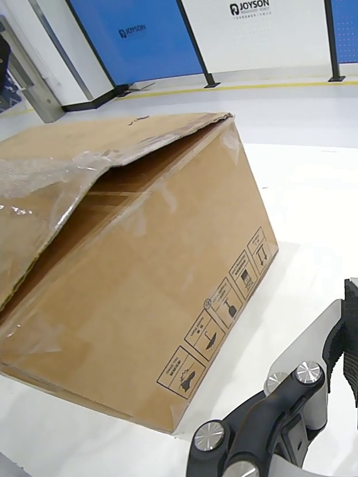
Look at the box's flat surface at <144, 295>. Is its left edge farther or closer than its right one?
Closer
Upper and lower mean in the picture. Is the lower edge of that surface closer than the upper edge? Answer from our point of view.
No
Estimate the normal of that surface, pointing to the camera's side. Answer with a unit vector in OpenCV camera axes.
x=0.71, y=0.09, z=-0.70
